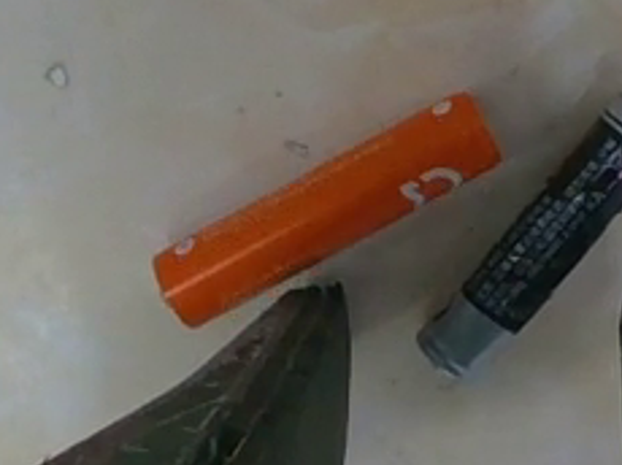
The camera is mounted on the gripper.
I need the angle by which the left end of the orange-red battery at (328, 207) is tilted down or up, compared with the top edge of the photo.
30° down
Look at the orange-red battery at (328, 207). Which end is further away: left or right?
Left
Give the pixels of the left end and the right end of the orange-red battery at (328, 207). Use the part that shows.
(166, 301) and (484, 117)
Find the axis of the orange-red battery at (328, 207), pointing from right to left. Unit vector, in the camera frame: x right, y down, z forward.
(-0.85, 0.49, 0.18)
